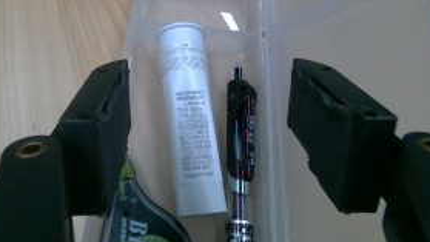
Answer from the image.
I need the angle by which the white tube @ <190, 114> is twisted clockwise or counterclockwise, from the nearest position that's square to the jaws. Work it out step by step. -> Ends: upper <177, 23>; lower <204, 214>
Axis, lower to upper (right, down, forward): [-0.16, -0.96, 0.23]
Fingers: [-0.10, -0.47, 0.88]
Result: Counterclockwise by 10 degrees.
